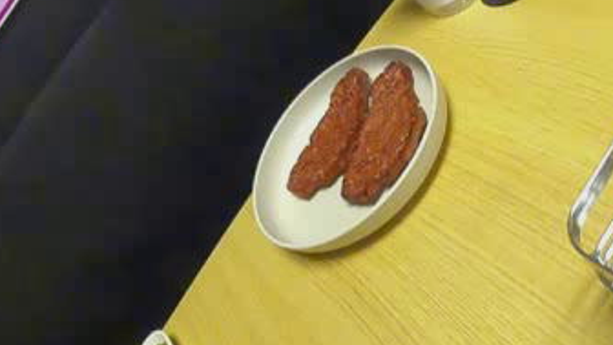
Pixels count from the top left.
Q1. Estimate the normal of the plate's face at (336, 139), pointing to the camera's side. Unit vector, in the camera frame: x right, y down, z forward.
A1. (-0.73, -0.40, -0.55)

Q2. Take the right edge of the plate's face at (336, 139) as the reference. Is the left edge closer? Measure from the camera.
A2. no

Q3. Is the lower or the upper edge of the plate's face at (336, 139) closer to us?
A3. lower

